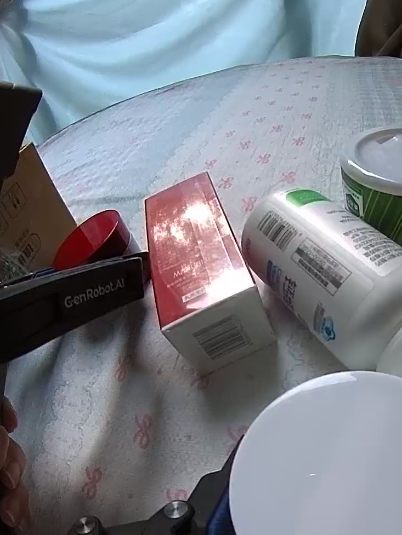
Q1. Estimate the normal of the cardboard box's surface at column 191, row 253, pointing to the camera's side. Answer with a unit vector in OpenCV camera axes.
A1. x=-0.37, y=-0.66, z=-0.65

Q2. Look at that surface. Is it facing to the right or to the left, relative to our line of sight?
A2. left

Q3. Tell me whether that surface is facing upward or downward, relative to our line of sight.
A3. up

